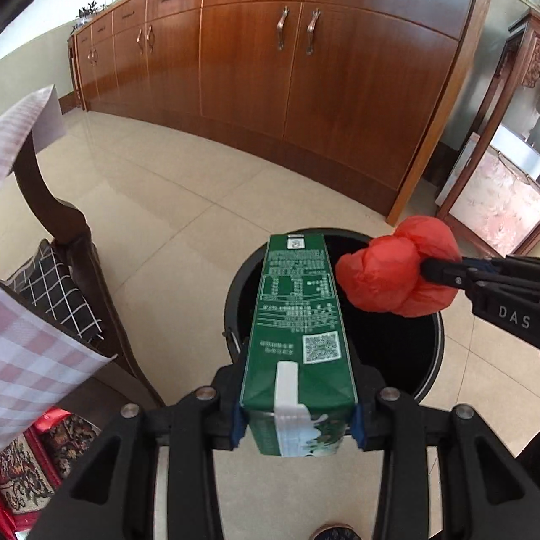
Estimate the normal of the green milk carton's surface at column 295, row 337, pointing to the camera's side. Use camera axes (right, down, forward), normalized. [-0.07, -0.84, -0.55]
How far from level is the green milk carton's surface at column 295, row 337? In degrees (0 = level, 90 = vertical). 23°
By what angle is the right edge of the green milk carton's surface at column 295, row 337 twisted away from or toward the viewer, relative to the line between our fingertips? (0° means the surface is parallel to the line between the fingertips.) Toward by 1°
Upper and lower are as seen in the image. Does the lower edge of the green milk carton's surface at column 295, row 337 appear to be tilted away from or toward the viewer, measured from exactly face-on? Toward
